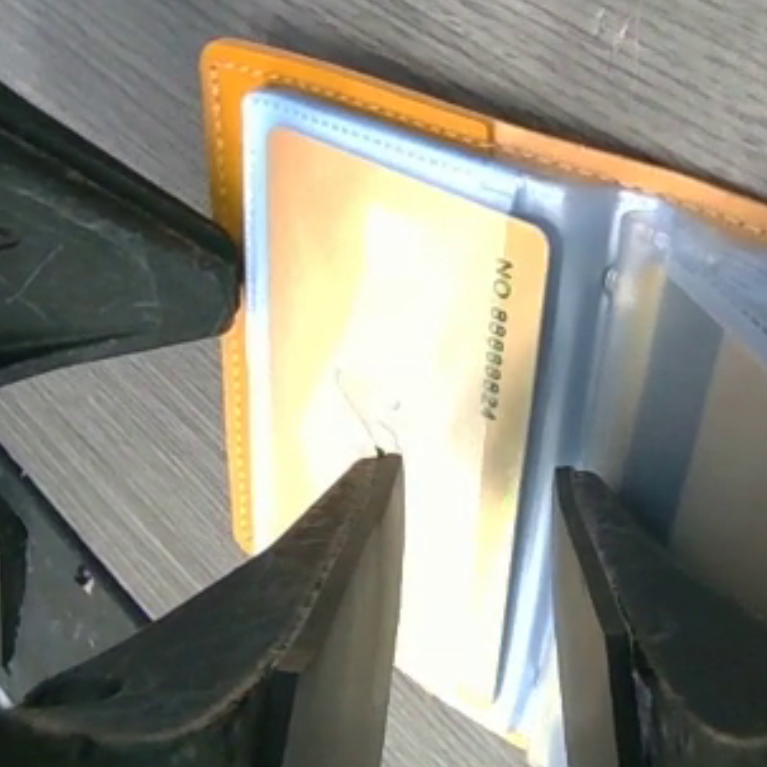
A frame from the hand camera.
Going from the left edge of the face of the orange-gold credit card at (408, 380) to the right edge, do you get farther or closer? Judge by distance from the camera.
Closer
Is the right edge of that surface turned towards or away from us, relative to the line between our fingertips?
Towards us
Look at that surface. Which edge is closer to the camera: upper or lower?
The upper edge
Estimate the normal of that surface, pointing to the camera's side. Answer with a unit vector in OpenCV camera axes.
[-0.69, 0.32, -0.65]
